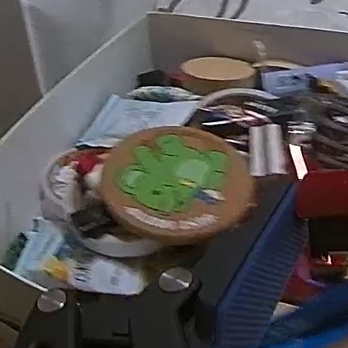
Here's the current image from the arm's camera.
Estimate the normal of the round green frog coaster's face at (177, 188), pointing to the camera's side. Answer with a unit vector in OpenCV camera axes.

[-0.02, -0.74, -0.67]

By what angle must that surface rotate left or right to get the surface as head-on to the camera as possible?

Turn it 2 deg right.

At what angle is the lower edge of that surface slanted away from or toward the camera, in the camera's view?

46 deg toward the camera.

